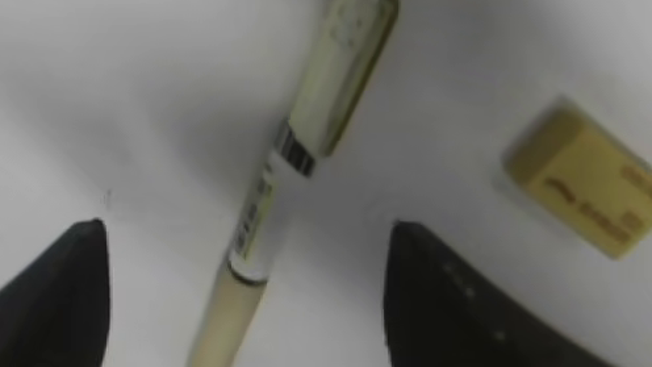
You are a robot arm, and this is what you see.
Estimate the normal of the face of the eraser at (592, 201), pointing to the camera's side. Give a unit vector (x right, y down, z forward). (0.02, 0.53, -0.85)
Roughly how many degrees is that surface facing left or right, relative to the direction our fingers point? 6 degrees left
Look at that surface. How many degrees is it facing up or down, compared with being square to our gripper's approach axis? 3 degrees down
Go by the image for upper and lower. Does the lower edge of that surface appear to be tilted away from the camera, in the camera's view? yes
